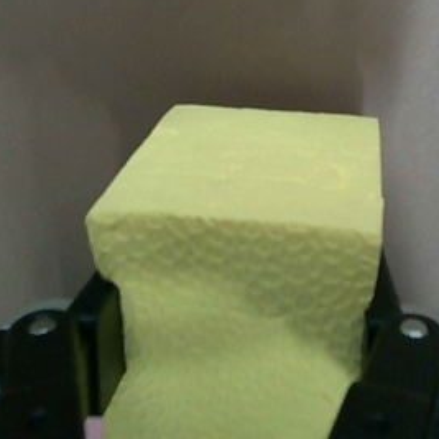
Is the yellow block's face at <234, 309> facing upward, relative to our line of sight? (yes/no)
No.
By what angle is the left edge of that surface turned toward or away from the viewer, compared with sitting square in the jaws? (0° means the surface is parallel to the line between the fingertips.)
Away from the viewer by 5°.
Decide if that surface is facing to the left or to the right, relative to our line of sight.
To the left.
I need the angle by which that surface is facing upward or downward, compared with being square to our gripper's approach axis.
Downward by 7°.
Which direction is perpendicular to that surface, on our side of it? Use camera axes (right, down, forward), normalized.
[-0.19, 0.45, -0.87]
